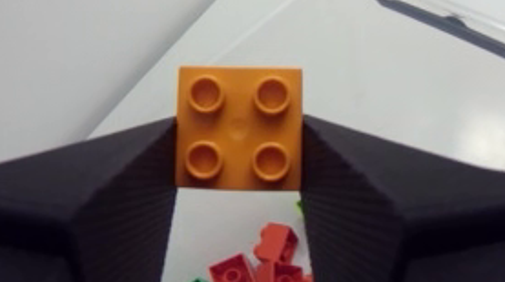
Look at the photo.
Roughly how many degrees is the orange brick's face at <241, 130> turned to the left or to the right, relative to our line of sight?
1° left.
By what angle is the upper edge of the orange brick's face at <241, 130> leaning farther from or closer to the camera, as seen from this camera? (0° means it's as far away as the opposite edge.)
3° farther.
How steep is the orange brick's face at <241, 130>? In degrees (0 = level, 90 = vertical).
37°.
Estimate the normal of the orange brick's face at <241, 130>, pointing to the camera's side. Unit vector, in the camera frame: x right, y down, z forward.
(0.01, -0.03, -1.00)
